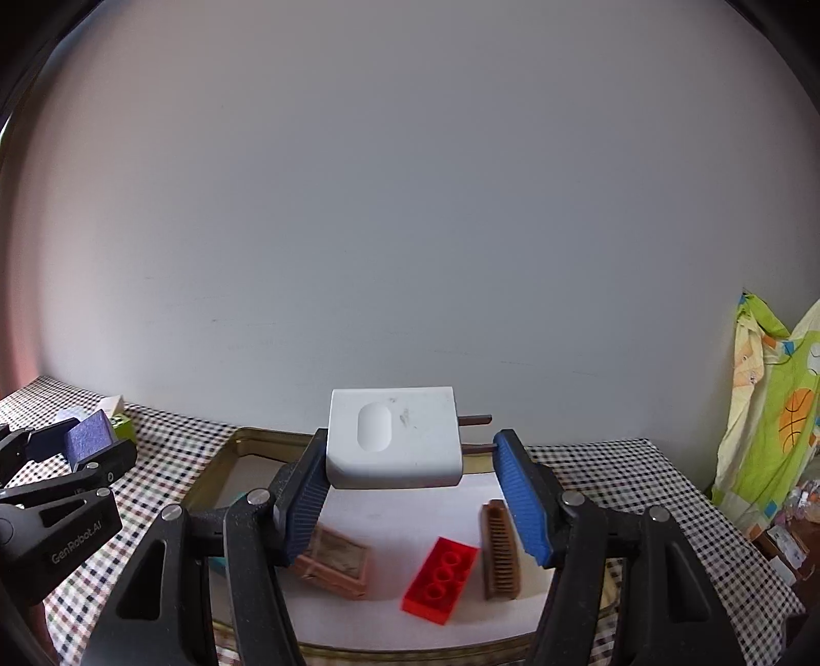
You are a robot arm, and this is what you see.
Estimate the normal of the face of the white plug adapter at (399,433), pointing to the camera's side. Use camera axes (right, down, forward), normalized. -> (-0.01, -0.68, -0.73)
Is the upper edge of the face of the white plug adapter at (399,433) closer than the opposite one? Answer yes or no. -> no
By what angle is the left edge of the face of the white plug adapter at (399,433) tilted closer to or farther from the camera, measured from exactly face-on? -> farther from the camera by 2 degrees
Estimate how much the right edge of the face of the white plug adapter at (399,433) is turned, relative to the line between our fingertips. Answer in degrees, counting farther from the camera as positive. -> -1
